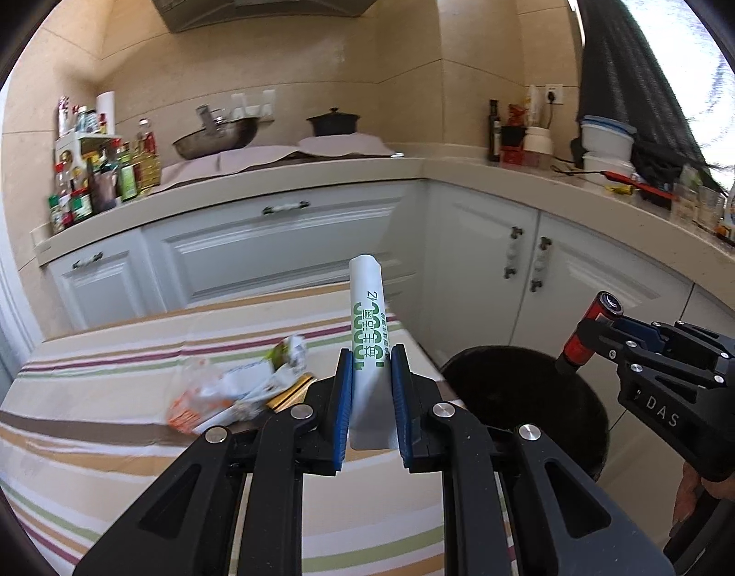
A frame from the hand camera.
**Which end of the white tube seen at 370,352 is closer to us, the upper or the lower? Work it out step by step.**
Ends: lower 374,450; upper 366,254
Axis, upper to lower (right, down, forward): x=0.03, y=0.83, z=-0.56
Result: Lower.

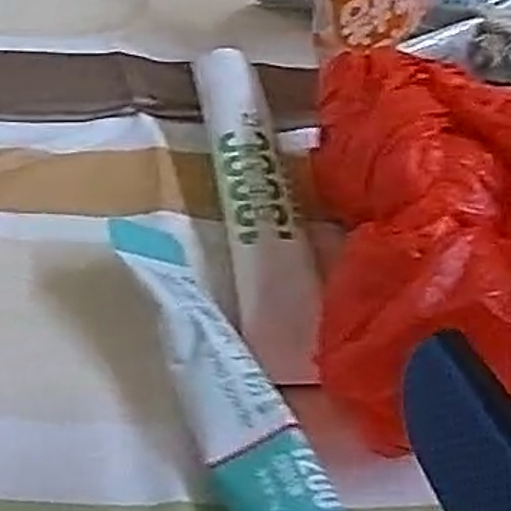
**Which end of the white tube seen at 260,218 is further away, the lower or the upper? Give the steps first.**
Ends: upper 222,48; lower 293,389
Axis, lower to upper (right, down, forward): x=-0.17, y=-0.83, z=0.53
Result: Upper.

